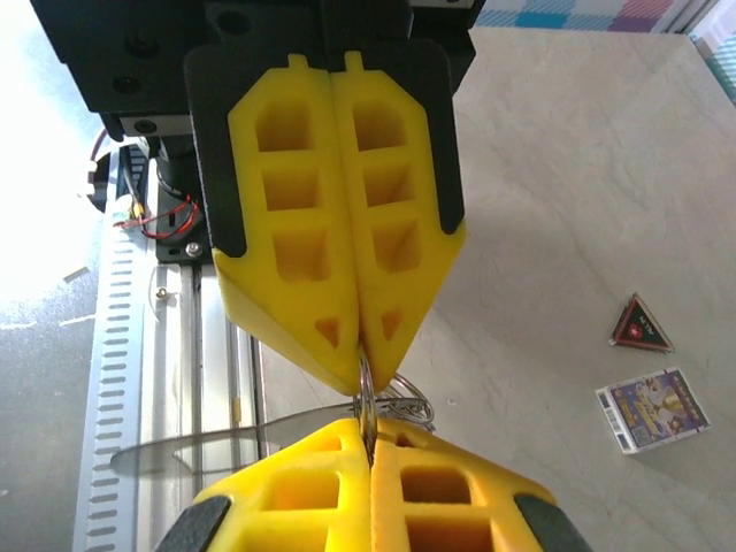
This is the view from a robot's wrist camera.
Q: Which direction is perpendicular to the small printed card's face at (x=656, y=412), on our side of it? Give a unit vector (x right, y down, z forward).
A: x=0.14, y=-0.42, z=-0.90
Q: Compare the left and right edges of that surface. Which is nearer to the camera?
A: left
